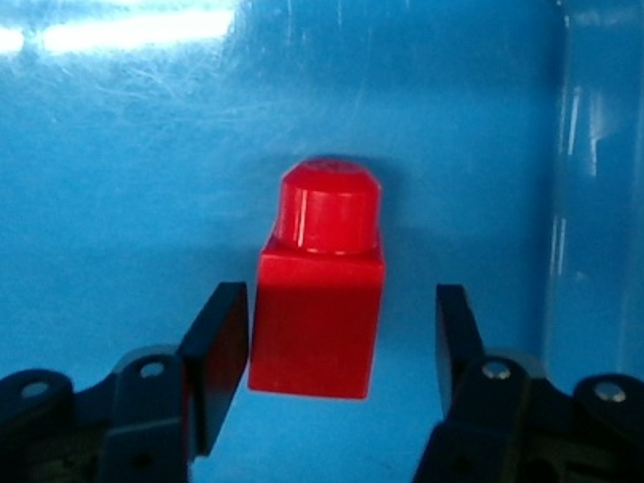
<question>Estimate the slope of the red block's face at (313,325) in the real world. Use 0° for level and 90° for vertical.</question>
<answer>2 degrees</answer>
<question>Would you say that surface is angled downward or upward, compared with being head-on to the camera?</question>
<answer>down</answer>
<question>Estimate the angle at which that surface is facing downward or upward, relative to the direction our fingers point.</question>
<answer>0 degrees</answer>
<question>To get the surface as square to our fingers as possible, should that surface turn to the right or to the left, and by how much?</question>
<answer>turn it 4 degrees left</answer>
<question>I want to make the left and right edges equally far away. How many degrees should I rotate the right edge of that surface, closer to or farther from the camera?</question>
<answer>turn it 2 degrees farther from the camera</answer>
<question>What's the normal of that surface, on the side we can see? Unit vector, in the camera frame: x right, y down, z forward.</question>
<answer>x=-0.03, y=0.30, z=-0.95</answer>
